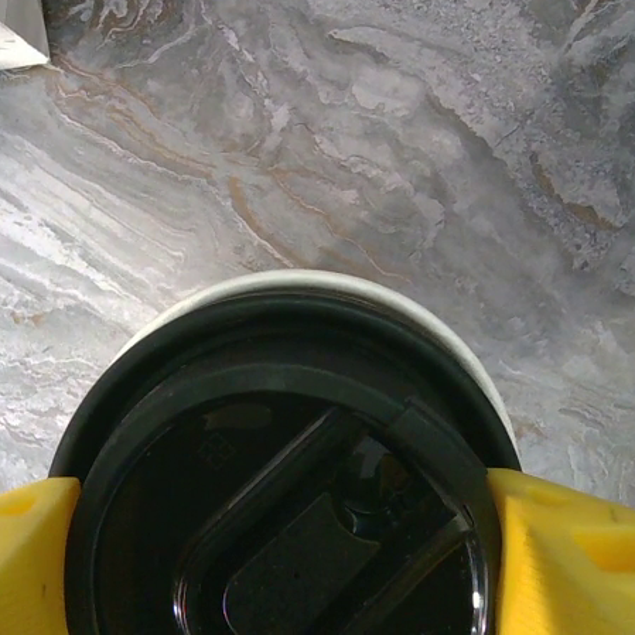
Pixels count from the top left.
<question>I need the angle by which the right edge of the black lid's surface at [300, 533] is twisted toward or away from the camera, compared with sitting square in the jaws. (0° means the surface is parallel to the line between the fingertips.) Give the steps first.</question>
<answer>Normal (right, down, forward): x=-0.02, y=0.03, z=-1.00
Line between the fingertips: x=1.00, y=-0.02, z=0.08
Result: Toward the camera by 6 degrees</answer>
